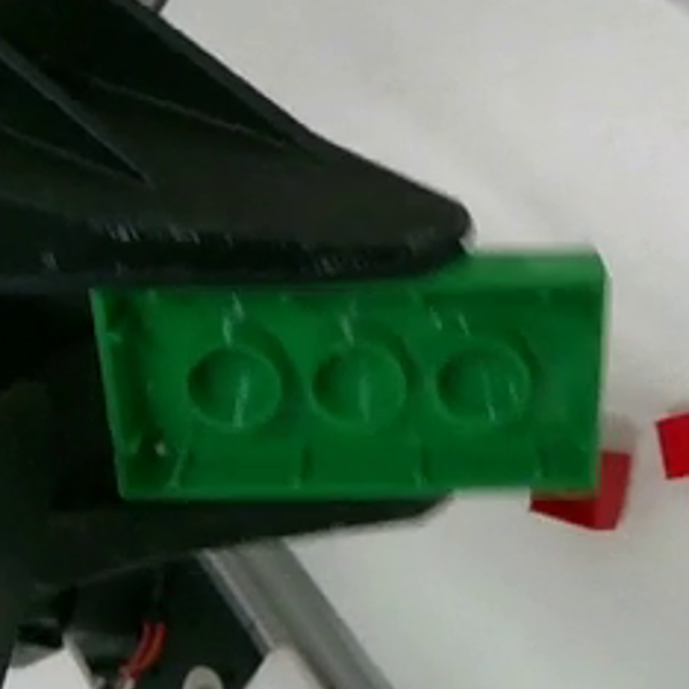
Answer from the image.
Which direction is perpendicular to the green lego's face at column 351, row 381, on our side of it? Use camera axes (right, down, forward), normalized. [-0.11, 0.39, -0.92]
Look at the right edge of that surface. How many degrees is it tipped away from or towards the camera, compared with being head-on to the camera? 6 degrees towards
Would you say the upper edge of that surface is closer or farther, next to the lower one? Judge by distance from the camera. closer
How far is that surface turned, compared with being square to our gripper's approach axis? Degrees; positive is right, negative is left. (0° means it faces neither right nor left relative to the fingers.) -2
